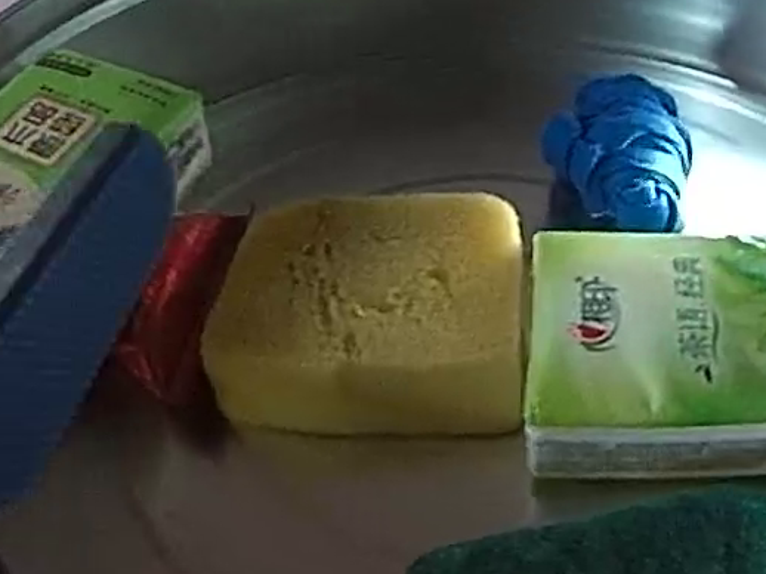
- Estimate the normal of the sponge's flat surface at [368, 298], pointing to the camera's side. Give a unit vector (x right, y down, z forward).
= [-0.13, -0.66, -0.74]
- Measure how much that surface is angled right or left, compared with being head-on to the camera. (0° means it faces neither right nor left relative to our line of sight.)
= left by 11 degrees
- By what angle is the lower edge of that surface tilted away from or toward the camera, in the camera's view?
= toward by 41 degrees
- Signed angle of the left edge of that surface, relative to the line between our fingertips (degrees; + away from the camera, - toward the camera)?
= 2
